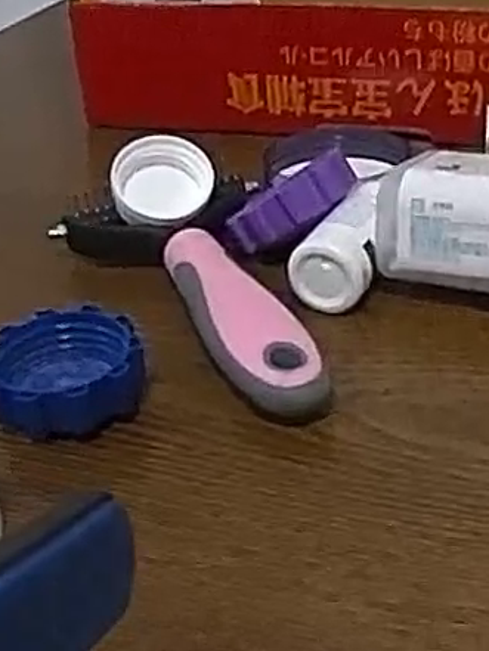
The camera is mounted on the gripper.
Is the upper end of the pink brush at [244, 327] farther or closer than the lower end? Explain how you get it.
Ends: upper [175, 233]; lower [315, 419]
Axis, lower to upper (right, down, forward): x=-0.38, y=-0.50, z=0.78
Result: farther
